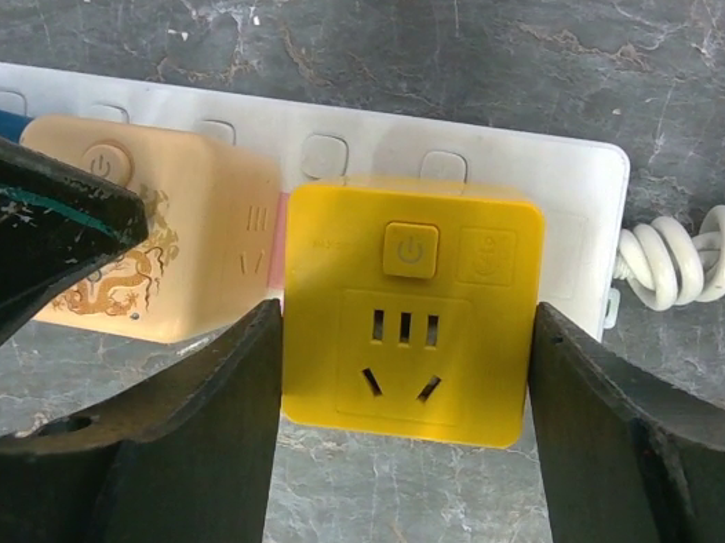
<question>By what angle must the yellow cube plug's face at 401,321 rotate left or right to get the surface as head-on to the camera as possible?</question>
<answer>Turn it 6 deg right</answer>
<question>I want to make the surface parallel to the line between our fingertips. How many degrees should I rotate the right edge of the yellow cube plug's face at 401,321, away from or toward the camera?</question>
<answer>Turn it 5 deg away from the camera</answer>
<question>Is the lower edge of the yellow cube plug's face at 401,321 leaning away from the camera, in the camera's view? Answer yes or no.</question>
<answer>Yes</answer>
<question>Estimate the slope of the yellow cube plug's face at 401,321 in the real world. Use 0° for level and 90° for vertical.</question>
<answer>7 deg</answer>
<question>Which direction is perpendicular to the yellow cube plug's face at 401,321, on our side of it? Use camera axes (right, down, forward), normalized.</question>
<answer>x=-0.17, y=0.17, z=-0.97</answer>
